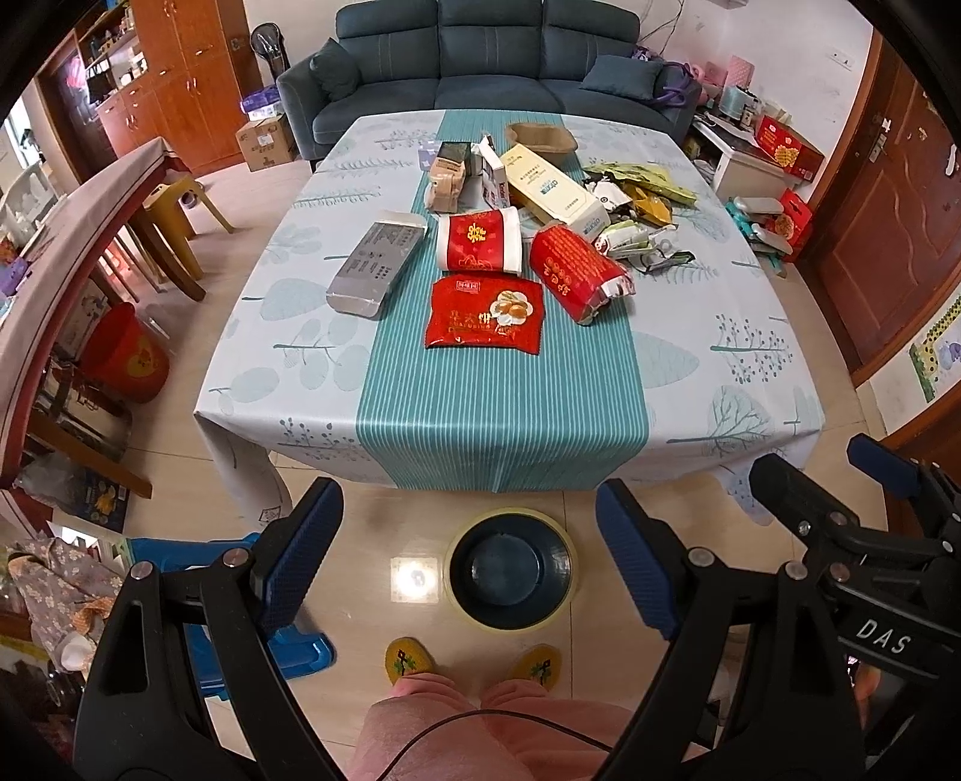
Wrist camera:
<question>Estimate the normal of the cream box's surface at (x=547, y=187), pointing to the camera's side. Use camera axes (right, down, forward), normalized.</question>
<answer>[-0.14, -0.05, -0.99]</answer>
